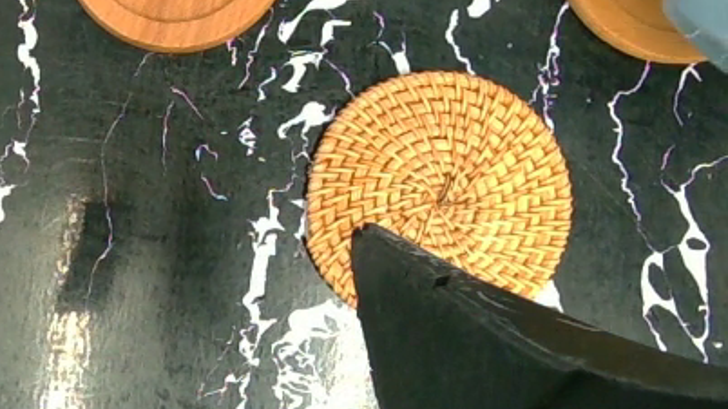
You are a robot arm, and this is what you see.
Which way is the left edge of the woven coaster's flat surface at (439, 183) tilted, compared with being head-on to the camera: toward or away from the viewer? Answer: Toward.
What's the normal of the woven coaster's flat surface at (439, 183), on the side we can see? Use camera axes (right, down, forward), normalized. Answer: (0.24, 0.01, -0.97)
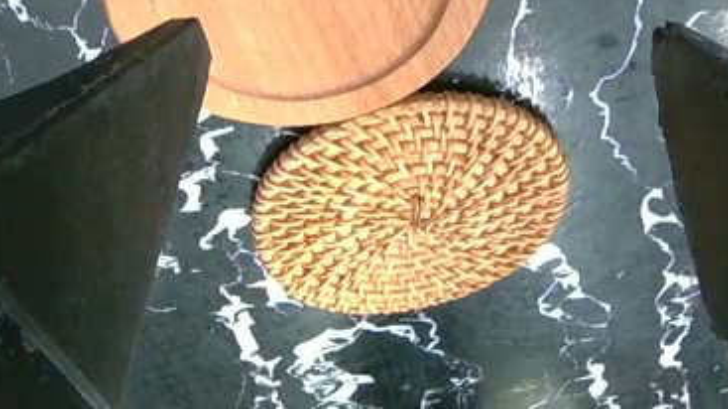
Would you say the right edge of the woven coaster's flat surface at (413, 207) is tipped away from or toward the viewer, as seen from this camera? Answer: Away.
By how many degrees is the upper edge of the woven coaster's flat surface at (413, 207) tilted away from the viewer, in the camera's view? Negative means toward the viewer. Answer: -52
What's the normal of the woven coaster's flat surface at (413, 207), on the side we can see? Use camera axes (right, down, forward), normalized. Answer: (0.12, 0.78, -0.62)
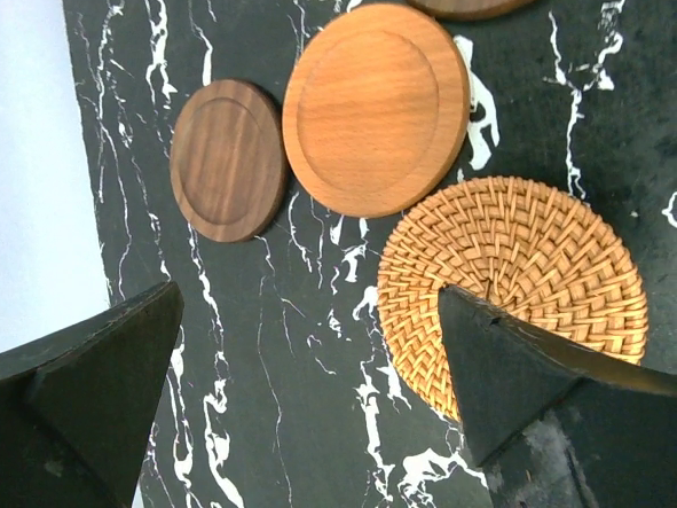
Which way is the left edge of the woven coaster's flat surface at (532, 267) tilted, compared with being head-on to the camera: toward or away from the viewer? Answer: Away.
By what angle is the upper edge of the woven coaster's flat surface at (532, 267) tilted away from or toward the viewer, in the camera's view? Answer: Toward by 8 deg.
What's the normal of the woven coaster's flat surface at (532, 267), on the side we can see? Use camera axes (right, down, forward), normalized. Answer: (-0.54, 0.11, -0.84)
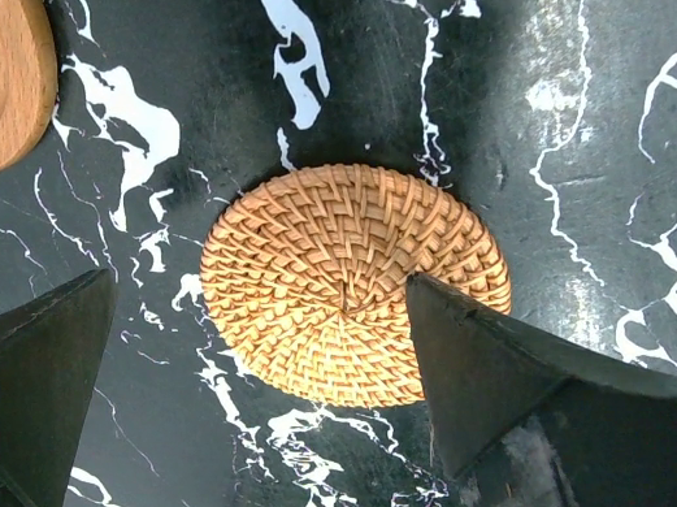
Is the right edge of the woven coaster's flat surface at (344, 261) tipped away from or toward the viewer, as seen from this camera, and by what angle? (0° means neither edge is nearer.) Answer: Toward by 6 deg.
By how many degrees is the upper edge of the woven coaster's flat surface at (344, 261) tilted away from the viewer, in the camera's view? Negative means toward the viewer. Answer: -36
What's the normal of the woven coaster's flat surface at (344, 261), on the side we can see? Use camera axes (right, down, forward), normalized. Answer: (-0.09, 0.57, -0.81)
